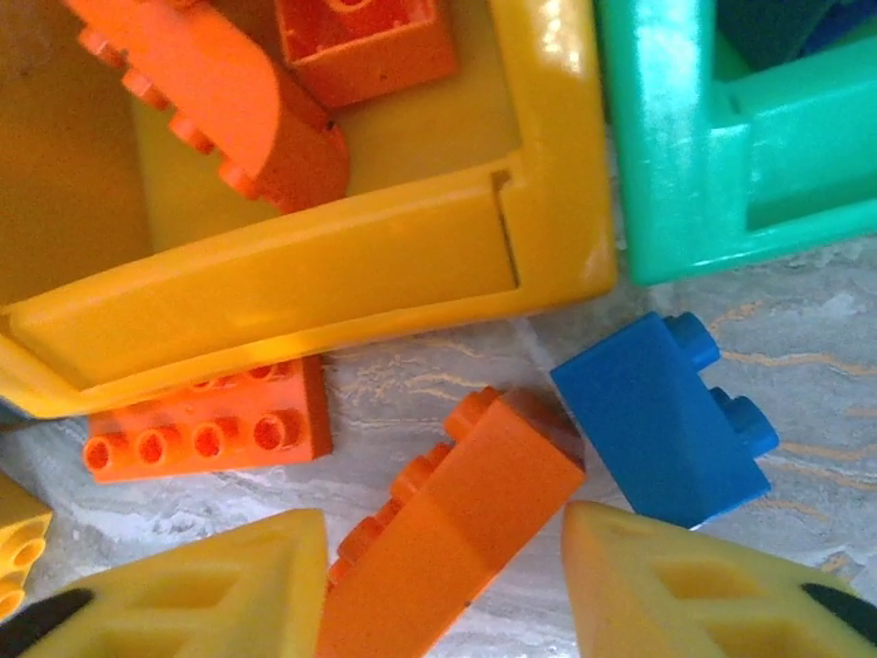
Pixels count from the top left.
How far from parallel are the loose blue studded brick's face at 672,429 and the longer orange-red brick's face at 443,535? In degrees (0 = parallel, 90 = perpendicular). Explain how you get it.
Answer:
Normal (right, down, forward): [-0.18, -0.11, -0.98]
Other normal: [-0.21, 0.00, -0.98]
Result: 6°
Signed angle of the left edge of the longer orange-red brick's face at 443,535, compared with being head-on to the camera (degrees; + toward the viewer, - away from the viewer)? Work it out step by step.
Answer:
Normal (right, down, forward): [-0.21, 0.00, -0.98]
Result: -13
